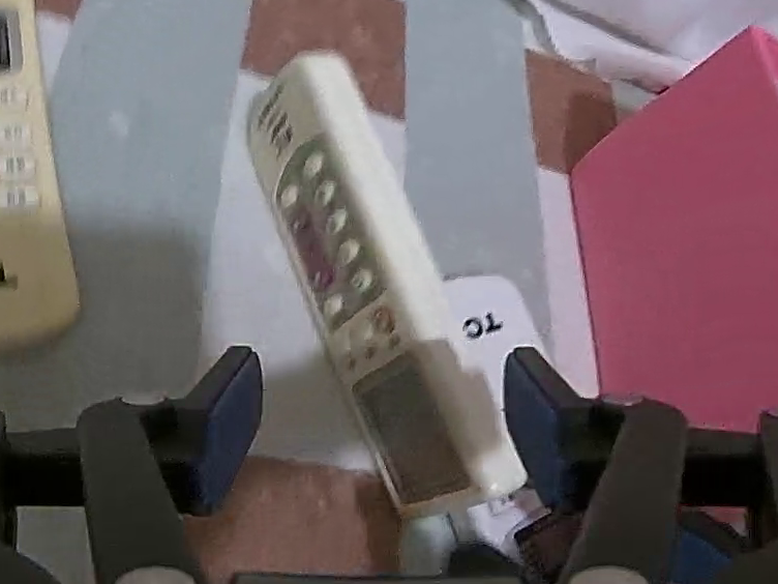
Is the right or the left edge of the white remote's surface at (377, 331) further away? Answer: Left
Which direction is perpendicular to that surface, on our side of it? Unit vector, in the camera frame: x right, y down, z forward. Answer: (-0.72, 0.17, -0.67)
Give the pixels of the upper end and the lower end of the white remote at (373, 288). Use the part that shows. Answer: (287, 60) and (460, 513)
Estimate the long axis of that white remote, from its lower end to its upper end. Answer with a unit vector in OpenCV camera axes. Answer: (-0.35, -0.92, 0.15)
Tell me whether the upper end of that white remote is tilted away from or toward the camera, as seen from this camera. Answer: Away
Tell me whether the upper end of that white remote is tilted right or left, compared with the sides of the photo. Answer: Left
